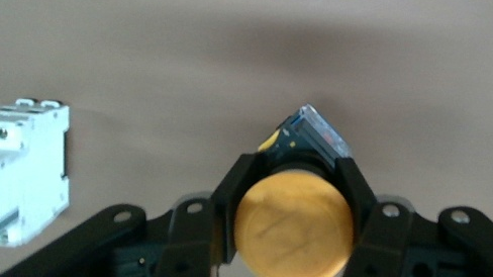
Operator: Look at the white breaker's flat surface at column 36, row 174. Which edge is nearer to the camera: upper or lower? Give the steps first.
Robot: Normal (right, down, forward): x=0.98, y=0.13, z=-0.17
Result: upper
